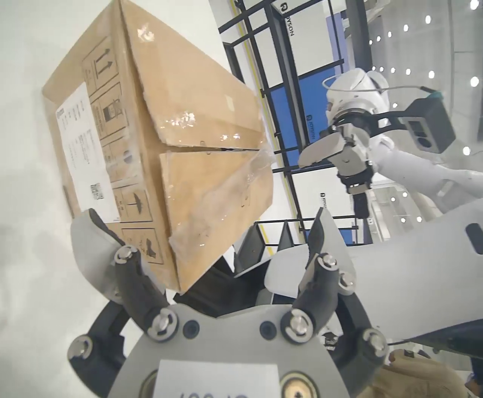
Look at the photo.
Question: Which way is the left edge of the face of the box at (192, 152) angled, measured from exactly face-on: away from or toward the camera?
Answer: toward

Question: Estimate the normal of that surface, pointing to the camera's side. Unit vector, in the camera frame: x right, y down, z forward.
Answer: [0.90, -0.07, -0.44]

